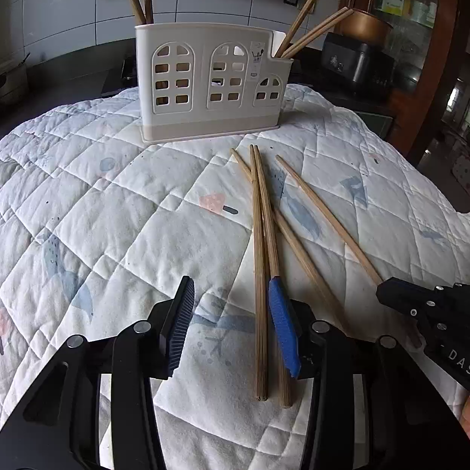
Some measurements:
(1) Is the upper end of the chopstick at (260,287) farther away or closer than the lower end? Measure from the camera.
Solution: Farther away
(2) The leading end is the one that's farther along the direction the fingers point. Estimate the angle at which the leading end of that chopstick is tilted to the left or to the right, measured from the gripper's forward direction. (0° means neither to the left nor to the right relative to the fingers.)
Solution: Right by 3 deg
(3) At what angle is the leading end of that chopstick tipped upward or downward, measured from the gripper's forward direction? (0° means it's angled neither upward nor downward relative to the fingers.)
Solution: Up by 33 deg
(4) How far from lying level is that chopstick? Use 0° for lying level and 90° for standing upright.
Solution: 1 deg
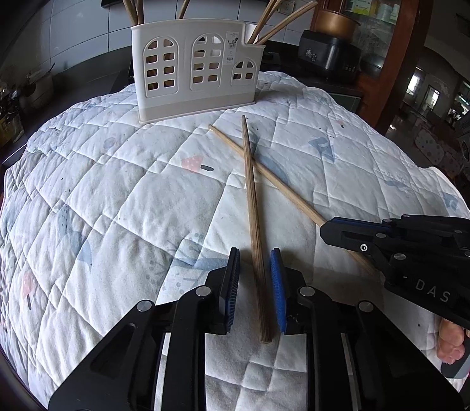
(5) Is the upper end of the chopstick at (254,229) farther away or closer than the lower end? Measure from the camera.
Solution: Farther away
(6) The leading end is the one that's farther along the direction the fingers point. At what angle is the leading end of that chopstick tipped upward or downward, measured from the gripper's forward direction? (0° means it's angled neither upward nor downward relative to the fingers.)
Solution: Up by 37 deg
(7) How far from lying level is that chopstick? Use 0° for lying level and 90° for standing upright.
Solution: 1 deg
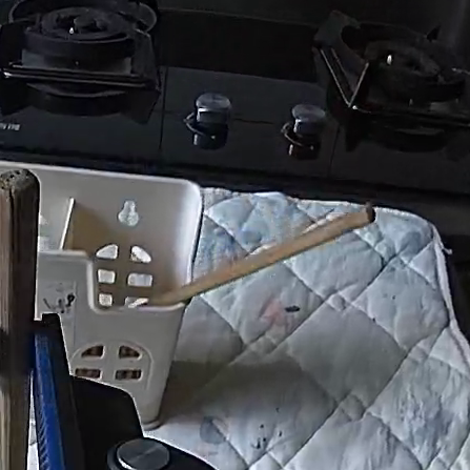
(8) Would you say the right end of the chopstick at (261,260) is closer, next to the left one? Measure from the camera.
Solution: Yes
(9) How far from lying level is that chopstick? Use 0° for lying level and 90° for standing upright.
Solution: 51 deg
